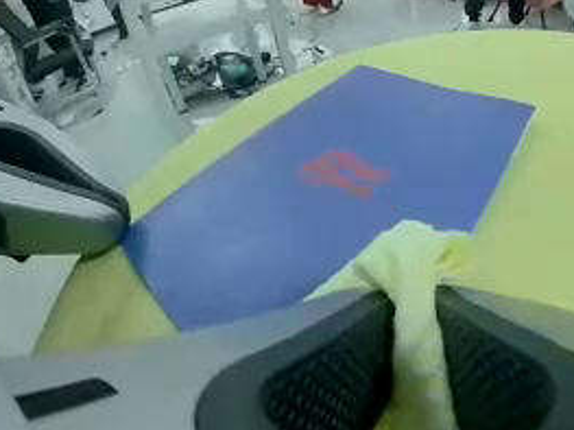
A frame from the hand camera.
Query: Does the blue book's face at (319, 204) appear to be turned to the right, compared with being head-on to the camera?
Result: No.
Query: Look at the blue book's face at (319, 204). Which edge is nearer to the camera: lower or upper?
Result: The lower edge.
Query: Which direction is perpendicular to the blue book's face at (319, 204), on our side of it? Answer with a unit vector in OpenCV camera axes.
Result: x=-0.30, y=-0.61, z=-0.73
